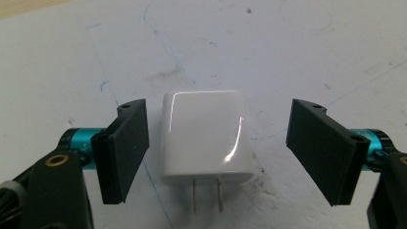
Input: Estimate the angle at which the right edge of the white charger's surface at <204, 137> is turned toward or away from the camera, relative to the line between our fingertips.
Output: away by 1 deg
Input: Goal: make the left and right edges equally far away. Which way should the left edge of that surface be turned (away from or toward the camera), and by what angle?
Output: turn it away from the camera by 2 deg
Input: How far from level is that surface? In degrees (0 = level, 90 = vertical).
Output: 1 deg
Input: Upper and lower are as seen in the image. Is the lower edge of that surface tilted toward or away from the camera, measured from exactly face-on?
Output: toward
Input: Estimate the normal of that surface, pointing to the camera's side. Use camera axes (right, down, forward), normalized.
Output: (0.03, -0.49, -0.87)
